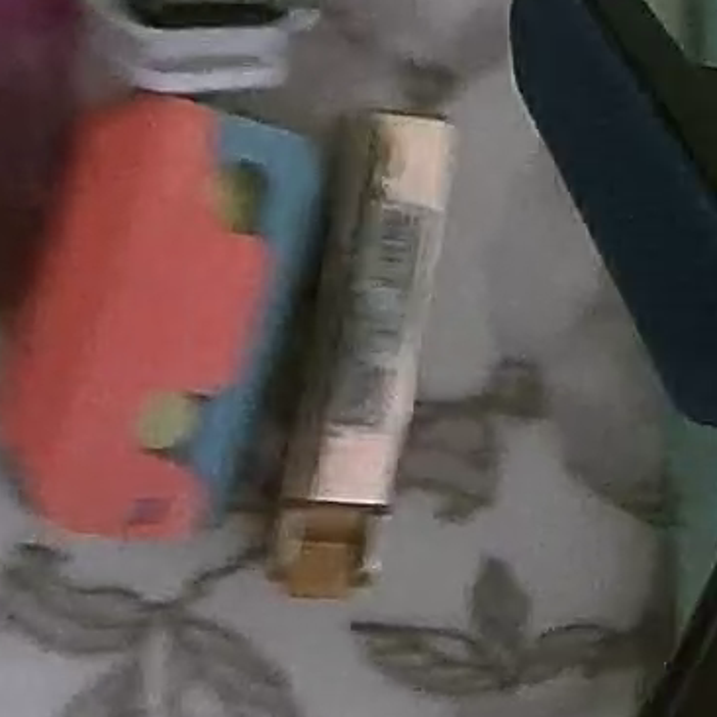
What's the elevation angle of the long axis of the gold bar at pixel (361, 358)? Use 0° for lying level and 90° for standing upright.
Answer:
1 deg.
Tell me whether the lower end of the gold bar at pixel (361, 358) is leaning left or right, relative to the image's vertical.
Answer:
Left.
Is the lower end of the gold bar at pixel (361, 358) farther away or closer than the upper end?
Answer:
Farther away.
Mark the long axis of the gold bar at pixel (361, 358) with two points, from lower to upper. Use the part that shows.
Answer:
(310, 599) and (401, 113)
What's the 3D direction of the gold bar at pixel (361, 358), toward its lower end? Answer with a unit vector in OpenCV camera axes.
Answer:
x=-0.15, y=0.98, z=0.15
